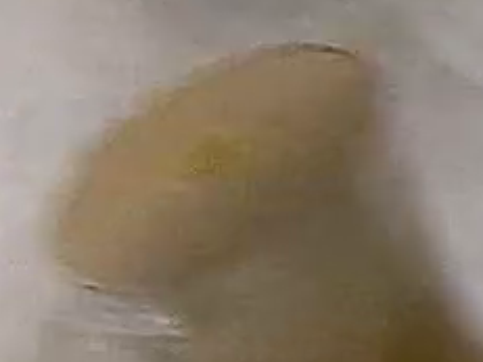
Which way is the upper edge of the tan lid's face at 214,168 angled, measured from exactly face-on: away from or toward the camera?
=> Away
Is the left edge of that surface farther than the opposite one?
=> Yes
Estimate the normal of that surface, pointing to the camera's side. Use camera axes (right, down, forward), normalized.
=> [-0.41, -0.76, -0.51]
